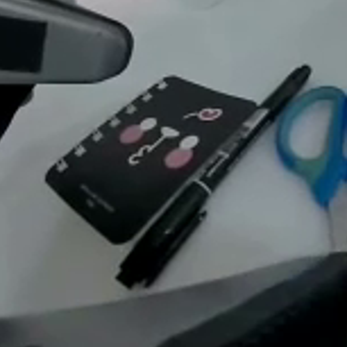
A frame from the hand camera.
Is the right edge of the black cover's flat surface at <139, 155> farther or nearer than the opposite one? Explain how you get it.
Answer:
Normal (right, down, forward): (-0.37, -0.63, -0.68)
Result: nearer
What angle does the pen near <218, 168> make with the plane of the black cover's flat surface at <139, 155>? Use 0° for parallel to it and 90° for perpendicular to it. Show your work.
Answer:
Ends: lower <125, 285>; upper <307, 65>
Axis, upper to lower (right, down, forward): (-0.63, 0.70, -0.32)
Other normal: (-0.37, -0.63, -0.68)
Result: 0°
